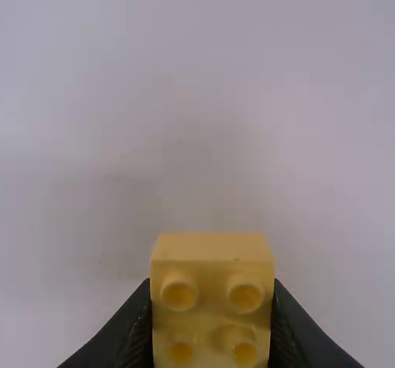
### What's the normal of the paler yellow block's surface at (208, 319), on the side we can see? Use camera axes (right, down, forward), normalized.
(-0.04, 0.04, -1.00)

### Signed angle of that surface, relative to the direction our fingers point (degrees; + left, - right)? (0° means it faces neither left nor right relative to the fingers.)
1

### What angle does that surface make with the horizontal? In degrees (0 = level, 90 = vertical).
6 degrees

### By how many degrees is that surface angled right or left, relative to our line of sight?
0 degrees

